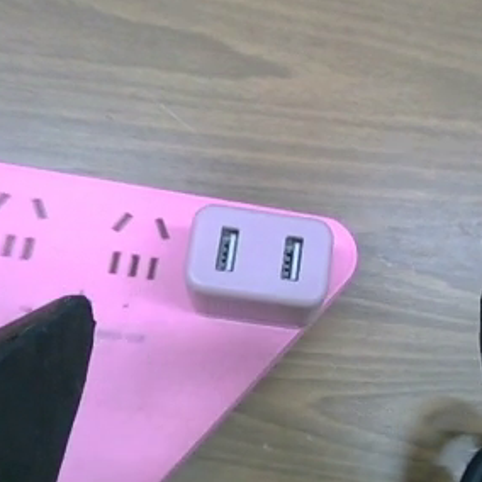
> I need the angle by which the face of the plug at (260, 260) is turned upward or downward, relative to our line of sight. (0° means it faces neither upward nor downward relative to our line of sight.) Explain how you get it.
Normal (right, down, forward): x=-0.02, y=-0.15, z=-0.99
Result: Upward by 7°.
